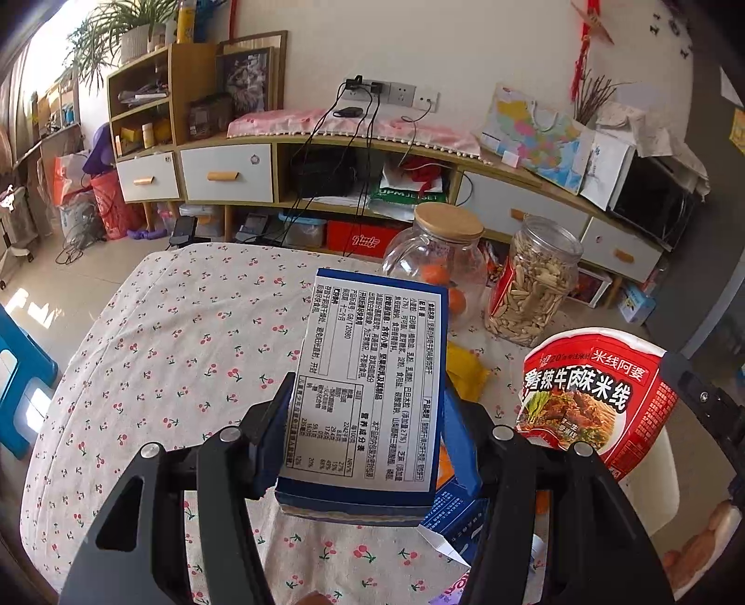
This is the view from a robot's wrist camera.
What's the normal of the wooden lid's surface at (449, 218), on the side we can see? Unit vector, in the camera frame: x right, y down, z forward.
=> [0.10, -0.69, -0.72]
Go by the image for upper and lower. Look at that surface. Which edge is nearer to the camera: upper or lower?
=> Lower.
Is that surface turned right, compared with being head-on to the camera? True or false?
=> True.
